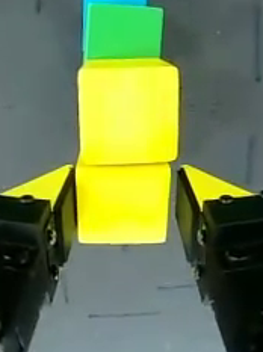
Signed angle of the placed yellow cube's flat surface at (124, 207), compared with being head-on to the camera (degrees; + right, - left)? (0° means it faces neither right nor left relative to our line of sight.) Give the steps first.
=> Normal (right, down, forward): (0.04, 0.42, -0.91)
Result: 1
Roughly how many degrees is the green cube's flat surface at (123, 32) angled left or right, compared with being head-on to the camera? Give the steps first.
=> Normal (right, down, forward): (0.08, 0.44, -0.89)
Result: 3° right
